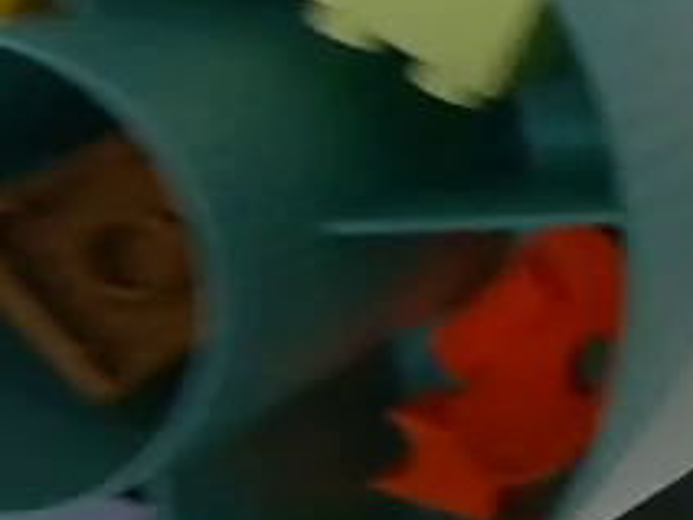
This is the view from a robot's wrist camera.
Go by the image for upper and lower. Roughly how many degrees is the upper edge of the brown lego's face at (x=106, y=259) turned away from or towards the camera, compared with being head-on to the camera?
away from the camera by 13 degrees
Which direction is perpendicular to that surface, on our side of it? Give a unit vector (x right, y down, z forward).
x=0.12, y=-0.22, z=-0.97
